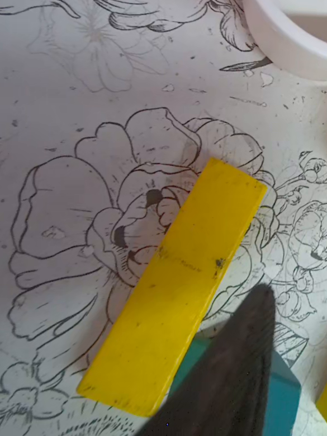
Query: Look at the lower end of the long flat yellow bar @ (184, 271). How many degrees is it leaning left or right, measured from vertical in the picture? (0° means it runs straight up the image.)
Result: 28 deg left
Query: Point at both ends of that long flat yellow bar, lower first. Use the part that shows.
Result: (111, 407) and (238, 170)
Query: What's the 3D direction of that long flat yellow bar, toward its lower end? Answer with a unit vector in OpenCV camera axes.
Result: x=-0.47, y=0.88, z=0.02
